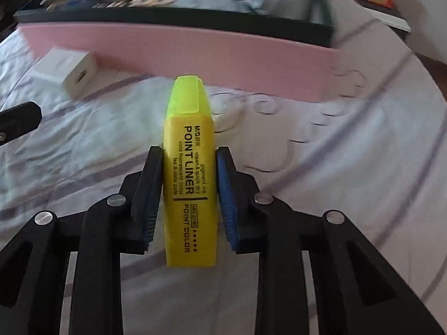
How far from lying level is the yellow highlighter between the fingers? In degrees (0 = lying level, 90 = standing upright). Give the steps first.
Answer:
Ends: upper (x=187, y=76); lower (x=193, y=267)
Axis, lower to upper (right, down, forward): x=-0.08, y=-0.96, z=0.26
Up: x=0.01, y=-0.41, z=-0.91
Result: 9 deg
